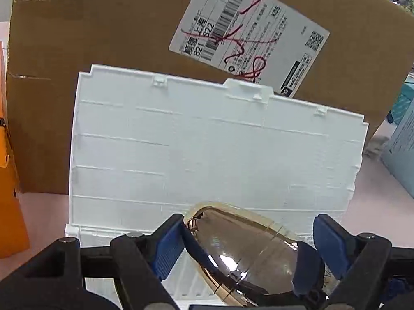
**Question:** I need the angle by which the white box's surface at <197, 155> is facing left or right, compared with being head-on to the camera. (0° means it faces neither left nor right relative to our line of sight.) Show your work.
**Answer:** Normal (right, down, forward): (0.23, 0.25, -0.94)
Result: right by 12°

